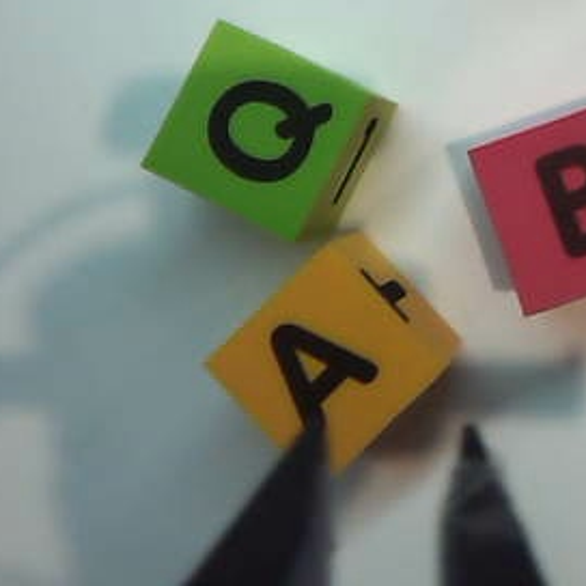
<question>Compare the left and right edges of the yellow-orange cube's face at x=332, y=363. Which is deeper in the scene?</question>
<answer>left</answer>
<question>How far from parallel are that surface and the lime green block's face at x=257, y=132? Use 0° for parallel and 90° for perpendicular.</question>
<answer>1°</answer>
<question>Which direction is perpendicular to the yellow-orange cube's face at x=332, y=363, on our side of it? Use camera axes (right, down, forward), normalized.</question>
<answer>[-0.25, 0.14, -0.96]</answer>
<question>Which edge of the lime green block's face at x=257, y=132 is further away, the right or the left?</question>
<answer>left</answer>
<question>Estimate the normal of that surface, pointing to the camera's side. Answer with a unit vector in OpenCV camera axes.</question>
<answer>[-0.26, 0.14, -0.96]</answer>
